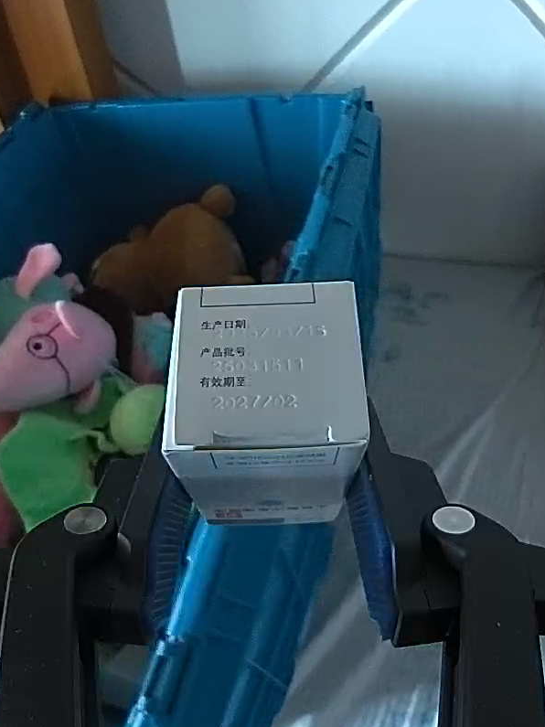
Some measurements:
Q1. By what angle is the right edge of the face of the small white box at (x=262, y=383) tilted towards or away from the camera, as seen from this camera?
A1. away by 3°

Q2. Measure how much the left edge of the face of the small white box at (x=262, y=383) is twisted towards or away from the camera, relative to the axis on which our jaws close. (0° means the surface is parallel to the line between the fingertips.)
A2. towards by 3°

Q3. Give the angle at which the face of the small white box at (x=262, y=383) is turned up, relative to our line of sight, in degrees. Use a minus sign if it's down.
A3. 21

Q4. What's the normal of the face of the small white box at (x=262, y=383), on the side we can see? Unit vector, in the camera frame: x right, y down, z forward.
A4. (0.07, -0.39, -0.92)

